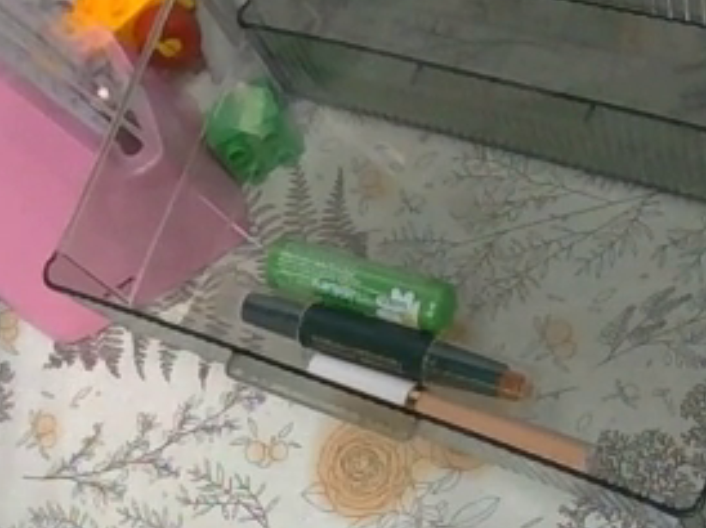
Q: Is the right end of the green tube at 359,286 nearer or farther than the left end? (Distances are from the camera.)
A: nearer
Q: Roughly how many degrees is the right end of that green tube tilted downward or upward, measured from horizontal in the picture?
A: 15° down
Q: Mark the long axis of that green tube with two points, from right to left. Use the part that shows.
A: 454,311 and 264,261
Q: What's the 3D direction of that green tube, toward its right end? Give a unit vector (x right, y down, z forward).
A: (0.86, 0.22, -0.46)
